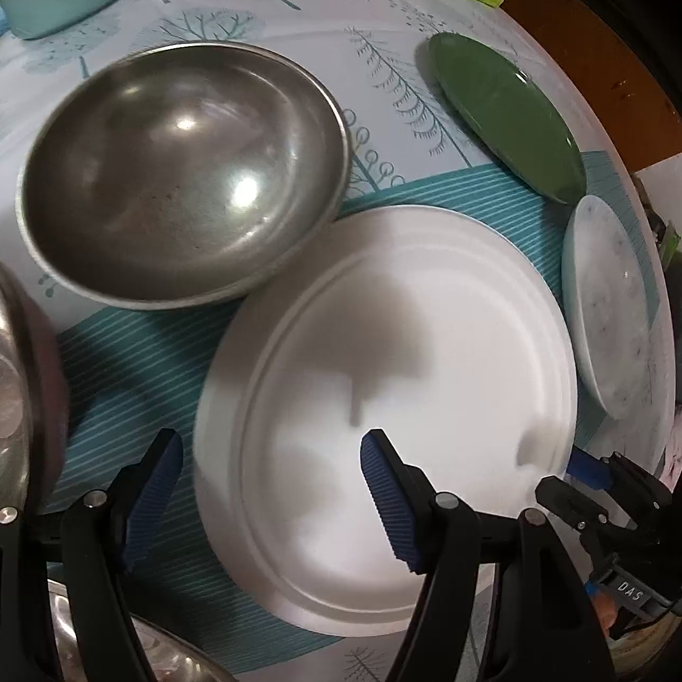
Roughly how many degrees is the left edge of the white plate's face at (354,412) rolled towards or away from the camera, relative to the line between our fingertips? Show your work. Normal (right, down, forward): [0.29, -0.07, -0.96]
Line between the fingertips: [0.97, 0.01, 0.23]
Result: 3° towards
